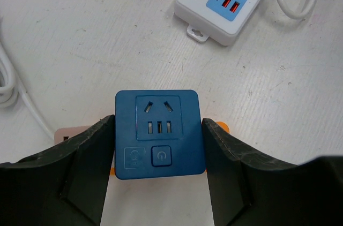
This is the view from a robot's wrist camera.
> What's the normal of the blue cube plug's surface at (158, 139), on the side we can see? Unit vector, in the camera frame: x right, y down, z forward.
[0.13, -0.29, -0.95]
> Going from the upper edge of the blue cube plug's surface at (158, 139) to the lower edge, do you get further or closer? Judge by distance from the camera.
closer
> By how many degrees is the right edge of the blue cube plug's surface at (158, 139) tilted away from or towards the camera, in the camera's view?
4° away from the camera
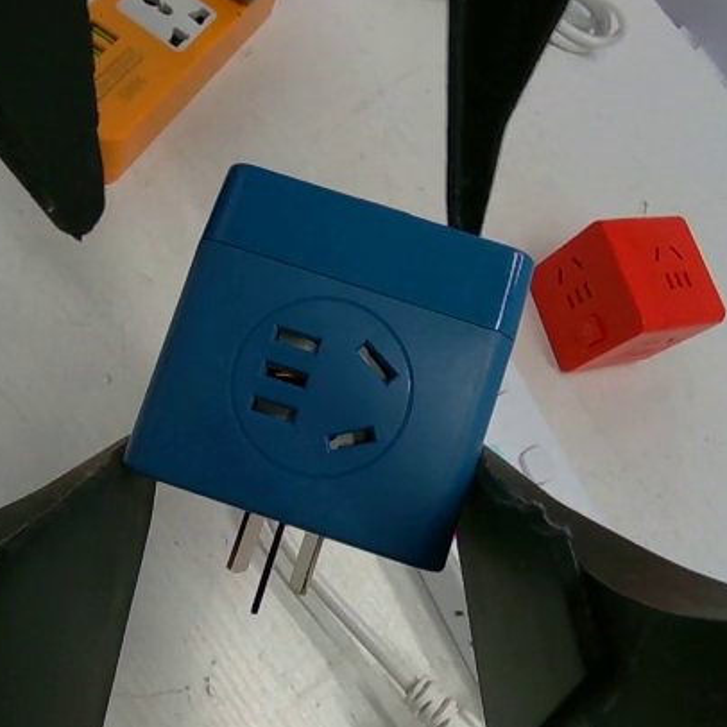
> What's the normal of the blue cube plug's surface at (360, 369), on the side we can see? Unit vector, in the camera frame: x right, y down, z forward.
[0.04, -0.09, -1.00]
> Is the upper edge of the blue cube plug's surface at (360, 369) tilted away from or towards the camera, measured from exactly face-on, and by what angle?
5° away from the camera
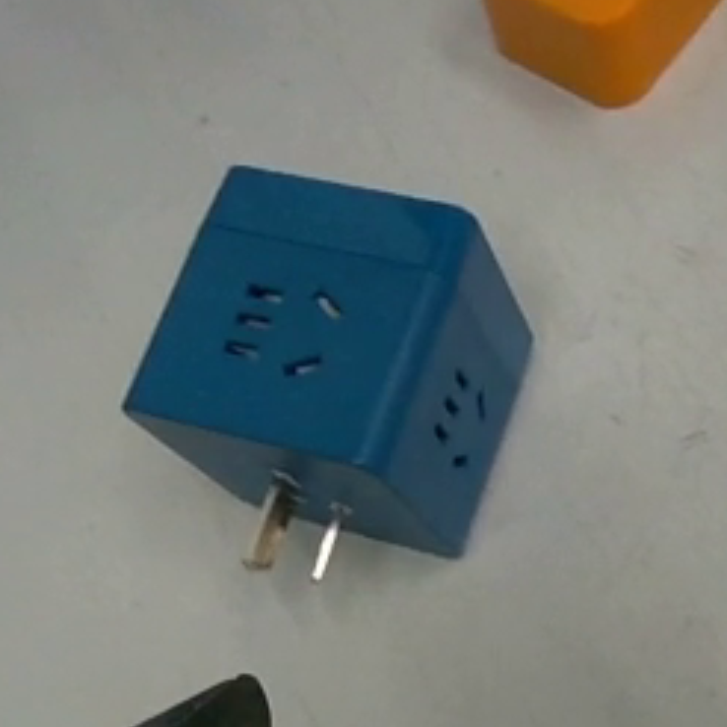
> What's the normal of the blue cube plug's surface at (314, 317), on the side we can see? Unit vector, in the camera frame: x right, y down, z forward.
[-0.36, -0.43, -0.83]
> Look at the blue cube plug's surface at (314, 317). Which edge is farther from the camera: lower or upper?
the upper edge
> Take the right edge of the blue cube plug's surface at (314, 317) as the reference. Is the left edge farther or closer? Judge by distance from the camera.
farther
